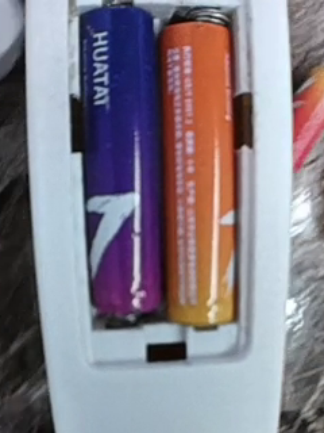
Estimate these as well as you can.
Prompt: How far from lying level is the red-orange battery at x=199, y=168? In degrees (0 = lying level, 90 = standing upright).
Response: 3°

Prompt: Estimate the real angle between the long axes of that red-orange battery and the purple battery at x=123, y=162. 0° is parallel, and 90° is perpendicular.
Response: 1°

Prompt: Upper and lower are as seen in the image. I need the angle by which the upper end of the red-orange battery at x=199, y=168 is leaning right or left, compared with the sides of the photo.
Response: 0°

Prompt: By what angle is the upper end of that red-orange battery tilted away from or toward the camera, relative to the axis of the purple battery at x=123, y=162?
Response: Away by 1°

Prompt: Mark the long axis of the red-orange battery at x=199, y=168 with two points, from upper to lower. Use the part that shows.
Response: x=197, y=10 and x=197, y=326

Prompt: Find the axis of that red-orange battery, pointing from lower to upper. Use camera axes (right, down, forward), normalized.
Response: x=0.00, y=-1.00, z=-0.06

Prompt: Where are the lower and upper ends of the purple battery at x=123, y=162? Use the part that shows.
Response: x=127, y=318 and x=123, y=7

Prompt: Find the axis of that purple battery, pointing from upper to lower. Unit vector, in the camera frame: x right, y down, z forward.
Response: x=0.01, y=1.00, z=0.07

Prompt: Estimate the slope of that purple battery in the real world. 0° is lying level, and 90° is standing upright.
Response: 4°

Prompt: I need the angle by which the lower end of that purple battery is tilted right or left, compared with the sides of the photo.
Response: Right by 1°

